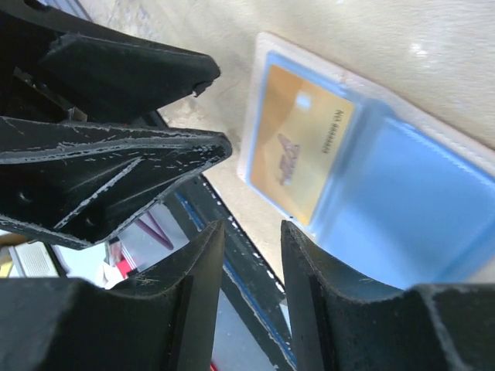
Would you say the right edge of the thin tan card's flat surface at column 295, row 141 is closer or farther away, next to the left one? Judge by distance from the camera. Closer.
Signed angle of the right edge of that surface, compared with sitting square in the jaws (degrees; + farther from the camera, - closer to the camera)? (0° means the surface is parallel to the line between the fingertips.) -47
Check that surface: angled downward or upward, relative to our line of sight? Downward.
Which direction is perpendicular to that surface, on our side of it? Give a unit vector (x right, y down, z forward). (-0.75, 0.39, -0.53)
